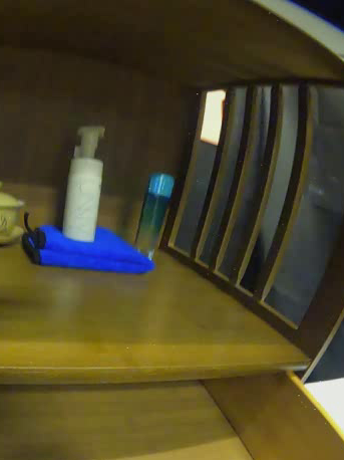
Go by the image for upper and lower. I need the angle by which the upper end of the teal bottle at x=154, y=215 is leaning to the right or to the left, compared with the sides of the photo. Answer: 14 degrees to the right.
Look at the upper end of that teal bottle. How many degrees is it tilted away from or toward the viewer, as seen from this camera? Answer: 11 degrees toward the viewer.
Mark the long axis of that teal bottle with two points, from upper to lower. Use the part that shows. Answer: x=163, y=172 and x=142, y=258
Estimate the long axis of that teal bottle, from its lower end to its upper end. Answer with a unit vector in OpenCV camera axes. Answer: [0.26, -0.94, -0.23]
